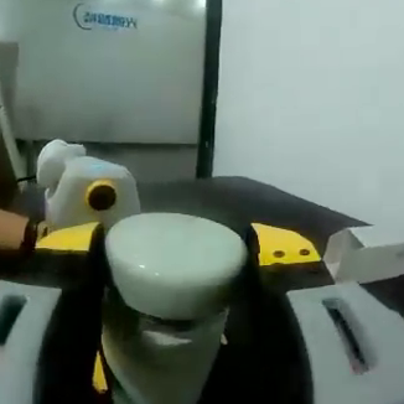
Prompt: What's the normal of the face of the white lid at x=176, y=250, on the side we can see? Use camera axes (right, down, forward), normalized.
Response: (0.10, -0.88, -0.47)

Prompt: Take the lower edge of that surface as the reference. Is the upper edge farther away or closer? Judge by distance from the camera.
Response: Farther away.

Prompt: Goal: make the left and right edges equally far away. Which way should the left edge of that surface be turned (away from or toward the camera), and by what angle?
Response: Turn it away from the camera by 6 degrees.

